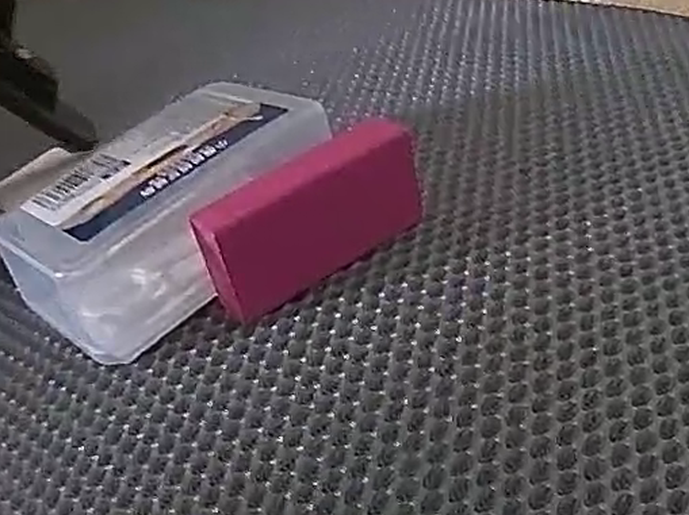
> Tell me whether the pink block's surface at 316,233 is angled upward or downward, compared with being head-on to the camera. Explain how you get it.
Normal (right, down, forward): (0.51, 0.29, -0.81)
Result: Down.
